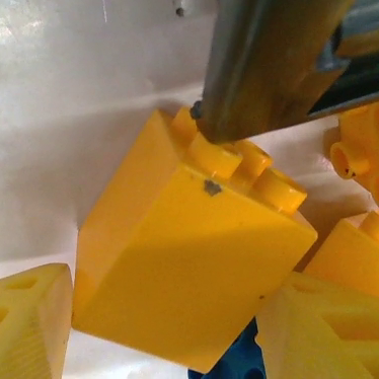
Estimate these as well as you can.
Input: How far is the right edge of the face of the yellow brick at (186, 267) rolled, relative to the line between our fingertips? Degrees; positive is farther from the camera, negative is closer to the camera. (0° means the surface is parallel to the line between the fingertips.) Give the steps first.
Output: Normal (right, down, forward): (0.12, 0.50, -0.86)
Line between the fingertips: (1.00, 0.00, 0.06)
Result: 4
